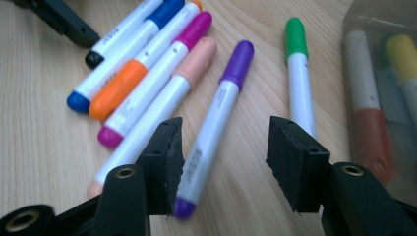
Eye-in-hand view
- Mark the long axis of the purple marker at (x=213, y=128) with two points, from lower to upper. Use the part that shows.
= (x=178, y=218) and (x=247, y=40)
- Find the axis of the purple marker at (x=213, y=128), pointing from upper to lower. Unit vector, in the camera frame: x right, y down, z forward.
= x=-0.34, y=0.83, z=-0.45
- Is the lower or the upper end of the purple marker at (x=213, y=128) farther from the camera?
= the upper end
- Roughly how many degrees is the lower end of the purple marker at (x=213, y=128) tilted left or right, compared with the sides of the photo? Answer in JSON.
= {"direction": "left", "degrees": 21}
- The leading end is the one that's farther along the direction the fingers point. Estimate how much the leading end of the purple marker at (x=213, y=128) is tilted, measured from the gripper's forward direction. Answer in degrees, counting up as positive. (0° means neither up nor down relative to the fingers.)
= 44
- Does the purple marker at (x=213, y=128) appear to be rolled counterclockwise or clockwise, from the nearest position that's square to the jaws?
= clockwise
